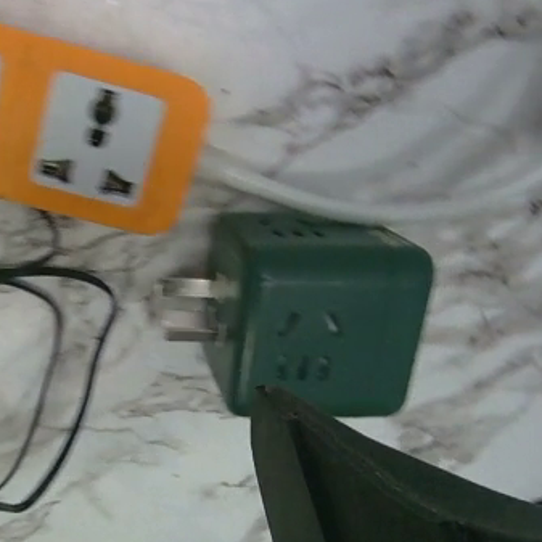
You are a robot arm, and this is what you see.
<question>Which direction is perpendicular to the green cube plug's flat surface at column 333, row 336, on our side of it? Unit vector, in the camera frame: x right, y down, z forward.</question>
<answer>(0.28, 0.29, -0.91)</answer>
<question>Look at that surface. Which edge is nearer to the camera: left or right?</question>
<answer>Left.</answer>
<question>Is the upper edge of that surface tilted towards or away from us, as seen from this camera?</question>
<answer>Towards.</answer>
